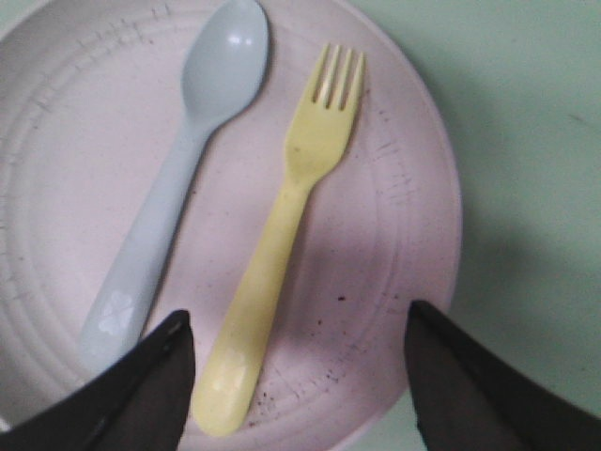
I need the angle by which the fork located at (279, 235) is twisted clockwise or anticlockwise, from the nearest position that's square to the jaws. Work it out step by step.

Ends: upper (348, 48); lower (206, 433)
Axis, lower to upper (right, down, forward): (0.34, -0.94, 0.08)
Fingers: (0.00, -0.37, 0.93)
Result: Clockwise by 24°.

